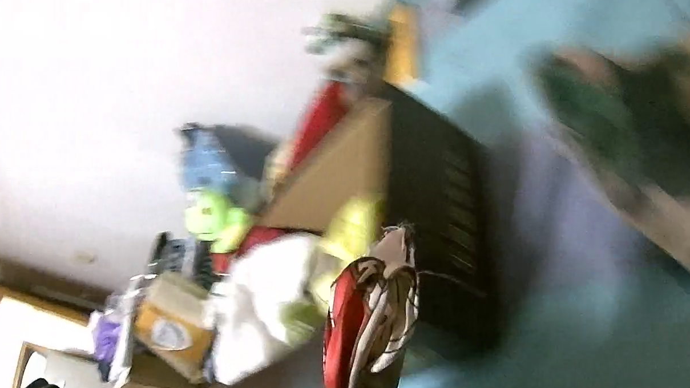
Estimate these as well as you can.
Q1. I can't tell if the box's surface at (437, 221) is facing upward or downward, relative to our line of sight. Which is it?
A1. up

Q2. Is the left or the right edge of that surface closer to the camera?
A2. left

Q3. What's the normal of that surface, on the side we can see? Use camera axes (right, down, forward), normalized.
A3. x=0.55, y=-0.50, z=-0.67

